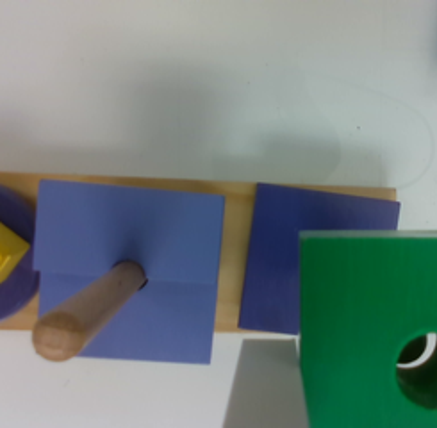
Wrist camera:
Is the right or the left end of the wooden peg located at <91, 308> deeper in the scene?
right
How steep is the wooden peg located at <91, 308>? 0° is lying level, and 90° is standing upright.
88 degrees
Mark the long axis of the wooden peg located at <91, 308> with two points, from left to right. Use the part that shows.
<39, 353> and <140, 266>
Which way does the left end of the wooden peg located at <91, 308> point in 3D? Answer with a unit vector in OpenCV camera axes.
x=-0.06, y=0.08, z=-0.99
